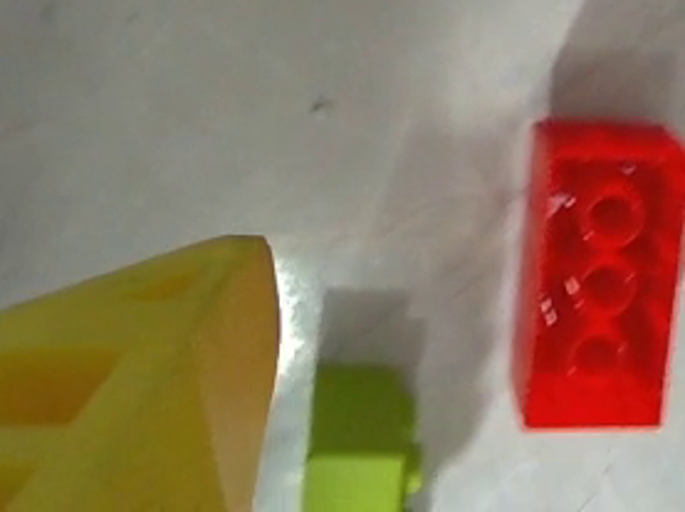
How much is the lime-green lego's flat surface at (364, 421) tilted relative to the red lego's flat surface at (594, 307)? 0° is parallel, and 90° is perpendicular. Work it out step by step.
Normal (right, down, forward): x=0.07, y=-0.89, z=-0.44
Other normal: x=0.02, y=0.41, z=-0.91
Result: 88 degrees

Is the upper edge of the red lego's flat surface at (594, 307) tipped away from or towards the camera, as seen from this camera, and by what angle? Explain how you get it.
Normal (right, down, forward): x=0.02, y=0.41, z=-0.91
Result: towards by 27 degrees

